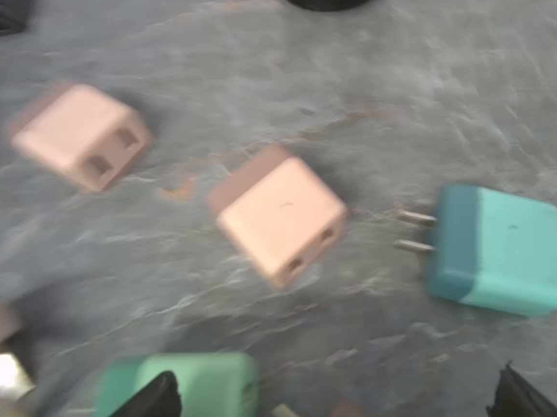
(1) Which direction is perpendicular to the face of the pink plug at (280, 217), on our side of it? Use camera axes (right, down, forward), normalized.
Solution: [-0.14, -0.43, -0.89]
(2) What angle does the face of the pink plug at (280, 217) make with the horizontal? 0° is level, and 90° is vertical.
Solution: 5 degrees
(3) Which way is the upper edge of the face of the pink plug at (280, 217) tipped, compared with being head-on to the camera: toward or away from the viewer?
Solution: away
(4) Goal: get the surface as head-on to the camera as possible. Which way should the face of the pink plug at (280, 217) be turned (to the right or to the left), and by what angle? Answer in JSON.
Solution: {"turn": "right", "degrees": 8}
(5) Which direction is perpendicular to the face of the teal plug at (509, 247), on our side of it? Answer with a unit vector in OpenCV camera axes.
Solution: [-0.17, -0.44, -0.88]
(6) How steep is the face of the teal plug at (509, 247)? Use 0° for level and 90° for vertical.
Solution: 3 degrees
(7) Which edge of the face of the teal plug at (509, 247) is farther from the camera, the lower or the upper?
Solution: the upper edge
